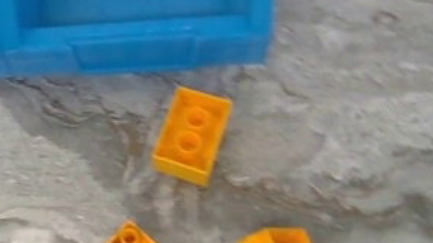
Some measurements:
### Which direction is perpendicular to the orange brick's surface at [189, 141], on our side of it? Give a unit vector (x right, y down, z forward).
x=0.04, y=-0.37, z=-0.93

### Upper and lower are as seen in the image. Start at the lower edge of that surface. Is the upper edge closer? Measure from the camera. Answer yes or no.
no

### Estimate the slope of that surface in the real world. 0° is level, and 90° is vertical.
5 degrees

